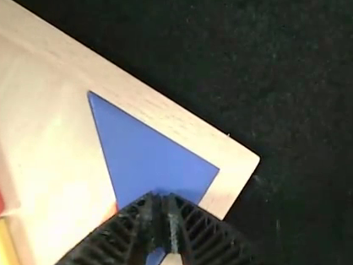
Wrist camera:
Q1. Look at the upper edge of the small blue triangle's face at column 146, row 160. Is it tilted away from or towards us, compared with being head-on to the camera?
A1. towards

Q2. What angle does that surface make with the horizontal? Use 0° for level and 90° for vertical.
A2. 3°

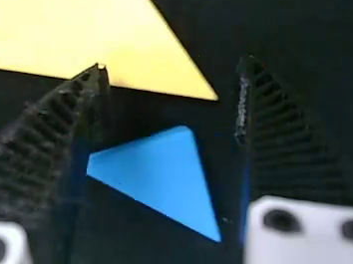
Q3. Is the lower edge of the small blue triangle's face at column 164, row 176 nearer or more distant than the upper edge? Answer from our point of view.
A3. more distant

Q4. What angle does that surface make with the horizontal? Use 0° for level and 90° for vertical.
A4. 2°

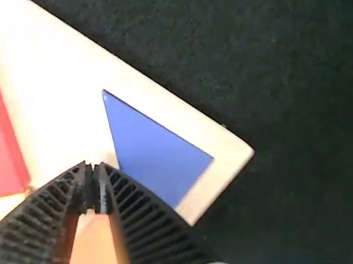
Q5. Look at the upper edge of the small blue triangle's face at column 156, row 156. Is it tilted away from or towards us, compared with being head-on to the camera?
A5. towards

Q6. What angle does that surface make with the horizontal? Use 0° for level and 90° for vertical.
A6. 3°

